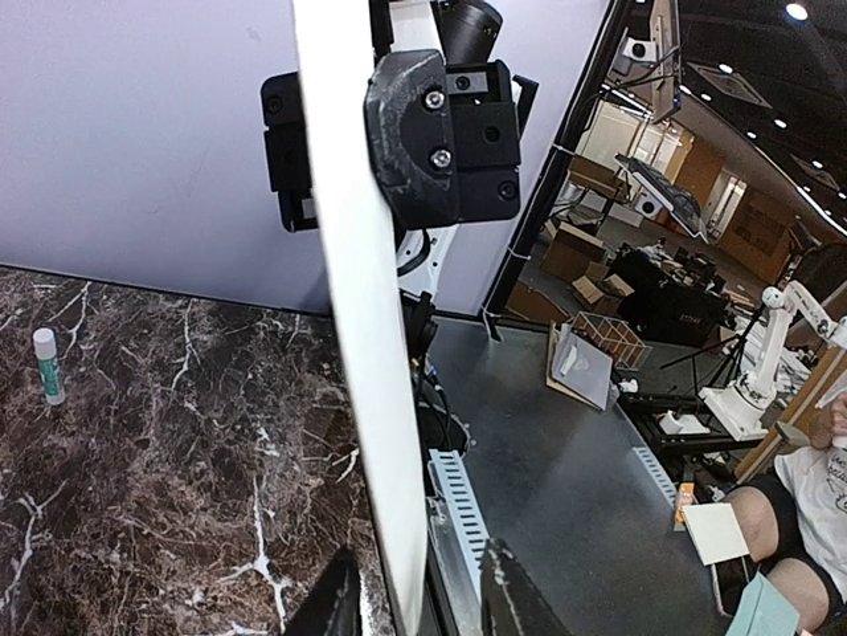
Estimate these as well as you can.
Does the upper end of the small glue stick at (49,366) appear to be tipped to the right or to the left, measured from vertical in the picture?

Left.

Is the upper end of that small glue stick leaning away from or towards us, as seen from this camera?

Towards.

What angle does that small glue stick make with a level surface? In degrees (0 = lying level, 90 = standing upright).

89°.

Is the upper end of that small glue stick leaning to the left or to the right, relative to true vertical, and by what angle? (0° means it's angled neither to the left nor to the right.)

0°.

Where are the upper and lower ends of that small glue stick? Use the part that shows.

(42,328) and (57,405)

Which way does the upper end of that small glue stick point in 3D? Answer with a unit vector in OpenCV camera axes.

x=0.31, y=-0.83, z=-0.46

